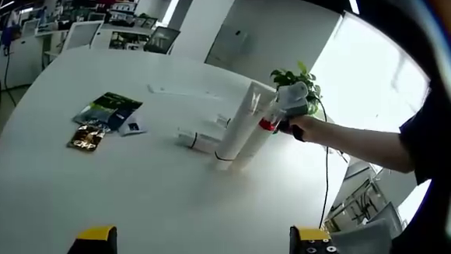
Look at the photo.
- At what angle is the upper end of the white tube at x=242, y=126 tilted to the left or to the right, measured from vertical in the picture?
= right by 32°
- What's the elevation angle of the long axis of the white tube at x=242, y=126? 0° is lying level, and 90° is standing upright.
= 88°
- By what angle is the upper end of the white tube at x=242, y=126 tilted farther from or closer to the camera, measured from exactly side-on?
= closer by 25°
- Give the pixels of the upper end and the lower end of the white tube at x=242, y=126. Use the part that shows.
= x=267, y=85 and x=216, y=167
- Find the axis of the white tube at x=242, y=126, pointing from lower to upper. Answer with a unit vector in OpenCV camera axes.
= x=0.44, y=-0.79, z=-0.43
